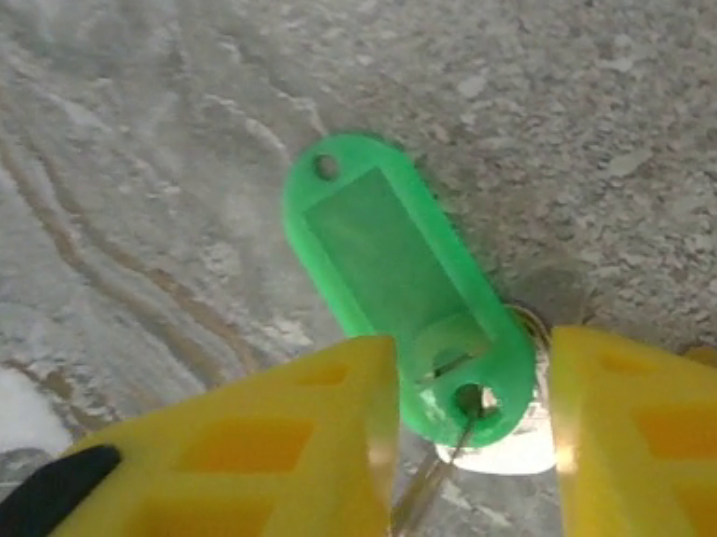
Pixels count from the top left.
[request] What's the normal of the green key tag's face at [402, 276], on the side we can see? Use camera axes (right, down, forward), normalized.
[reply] x=-0.37, y=0.34, z=-0.86
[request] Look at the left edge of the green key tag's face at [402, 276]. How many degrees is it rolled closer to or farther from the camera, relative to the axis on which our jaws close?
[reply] farther by 14°
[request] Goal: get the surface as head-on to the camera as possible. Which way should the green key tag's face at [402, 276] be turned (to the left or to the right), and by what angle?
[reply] turn it right by 20°
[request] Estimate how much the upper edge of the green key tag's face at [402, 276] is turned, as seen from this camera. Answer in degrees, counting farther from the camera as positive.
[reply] -22
